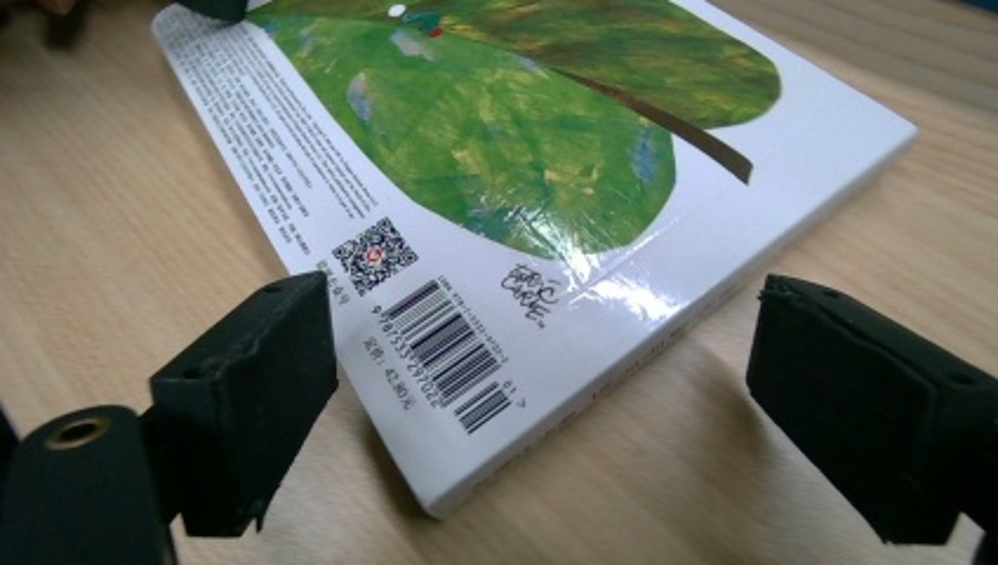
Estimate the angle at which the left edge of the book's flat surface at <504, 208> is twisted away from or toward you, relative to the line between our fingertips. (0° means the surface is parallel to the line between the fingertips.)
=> away from me by 7 degrees
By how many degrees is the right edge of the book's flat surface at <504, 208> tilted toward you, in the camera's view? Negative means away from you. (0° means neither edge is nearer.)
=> 7
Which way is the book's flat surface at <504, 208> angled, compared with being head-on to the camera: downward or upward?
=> upward
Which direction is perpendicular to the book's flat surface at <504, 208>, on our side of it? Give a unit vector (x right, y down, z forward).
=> [-0.11, -0.44, -0.89]
